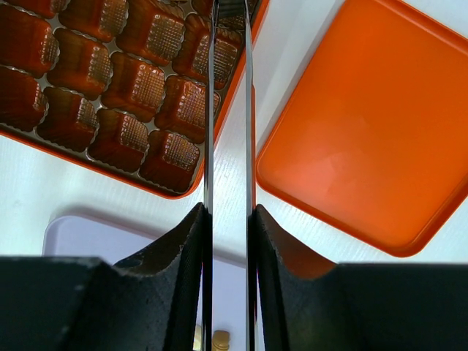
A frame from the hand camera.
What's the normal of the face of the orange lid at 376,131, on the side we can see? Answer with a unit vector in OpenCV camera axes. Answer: x=-0.05, y=0.29, z=-0.96
